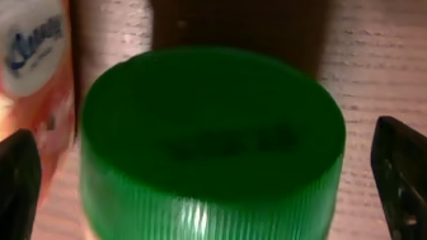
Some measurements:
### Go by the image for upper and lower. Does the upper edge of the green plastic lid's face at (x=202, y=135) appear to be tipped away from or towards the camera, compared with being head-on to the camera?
away from the camera

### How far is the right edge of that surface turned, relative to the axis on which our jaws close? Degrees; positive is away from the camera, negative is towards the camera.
4

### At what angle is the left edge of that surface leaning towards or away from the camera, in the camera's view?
towards the camera by 7°

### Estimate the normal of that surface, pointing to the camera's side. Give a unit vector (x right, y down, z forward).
[0.10, -0.74, -0.67]

